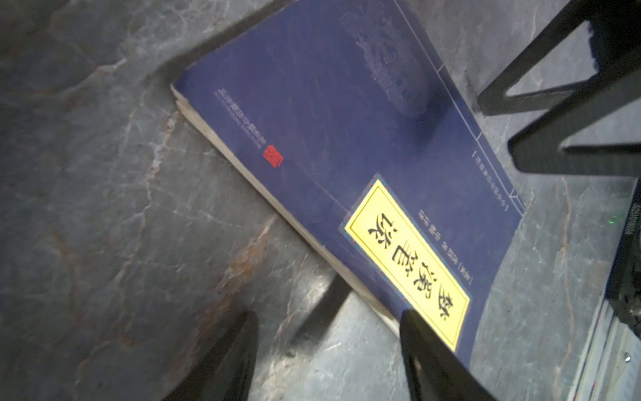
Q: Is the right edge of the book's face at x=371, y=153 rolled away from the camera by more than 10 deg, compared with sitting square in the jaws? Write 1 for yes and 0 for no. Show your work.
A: Normal (right, down, forward): [0.42, -0.08, -0.90]
Line between the fingertips: [1.00, 0.00, -0.01]
Result: 1
